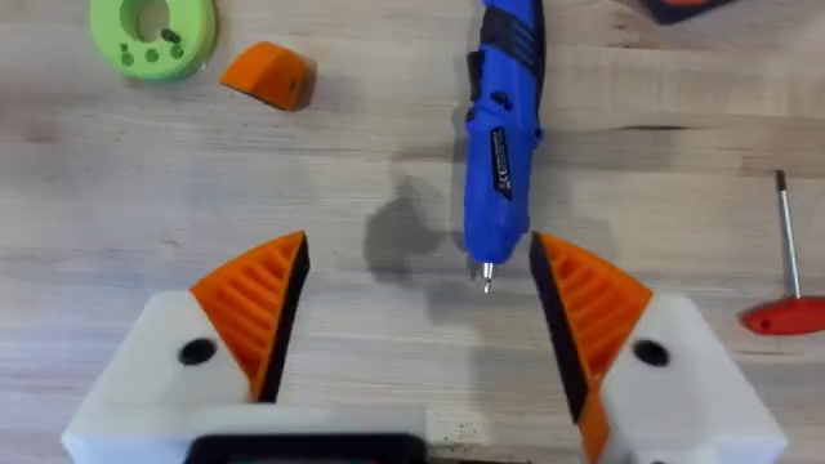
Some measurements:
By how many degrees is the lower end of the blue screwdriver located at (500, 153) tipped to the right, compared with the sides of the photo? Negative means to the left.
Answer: -5
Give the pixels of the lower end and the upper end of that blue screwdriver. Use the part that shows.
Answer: (487, 292) and (515, 0)
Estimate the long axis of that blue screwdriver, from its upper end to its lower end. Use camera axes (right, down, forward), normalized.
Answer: (-0.08, 0.99, 0.09)
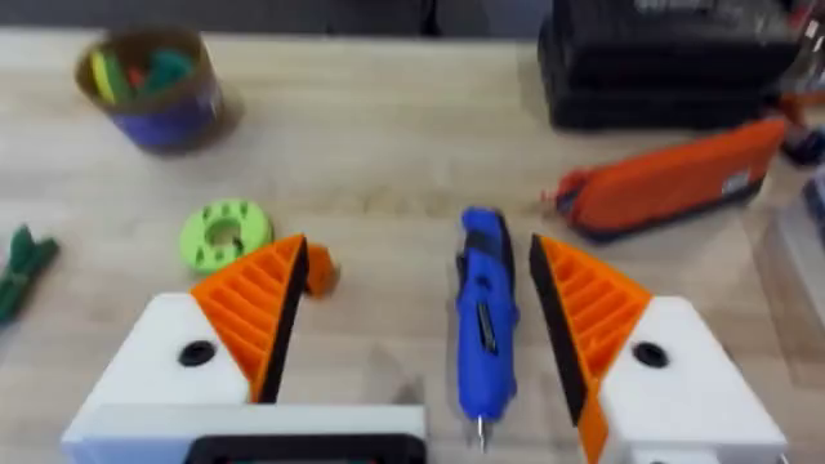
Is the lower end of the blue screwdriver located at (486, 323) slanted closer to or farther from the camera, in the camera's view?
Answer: closer
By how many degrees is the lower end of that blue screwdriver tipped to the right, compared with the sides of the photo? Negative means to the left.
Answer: -1
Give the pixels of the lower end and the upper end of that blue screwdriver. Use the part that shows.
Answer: (485, 450) and (487, 208)
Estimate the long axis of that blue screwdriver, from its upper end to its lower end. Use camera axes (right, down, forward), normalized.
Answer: (-0.10, 0.83, -0.54)
